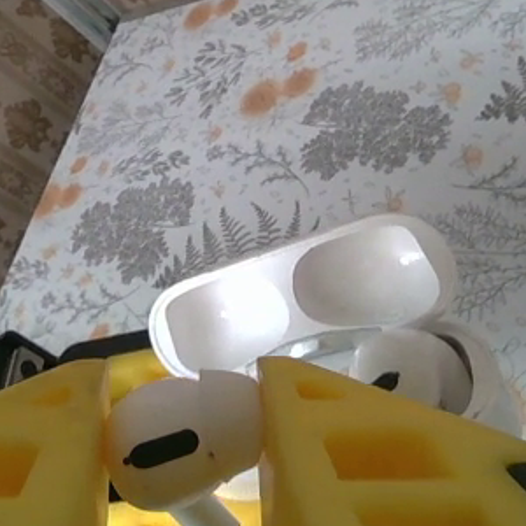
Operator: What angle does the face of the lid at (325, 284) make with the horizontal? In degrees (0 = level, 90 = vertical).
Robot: 45°
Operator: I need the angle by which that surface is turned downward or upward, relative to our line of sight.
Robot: 17° downward
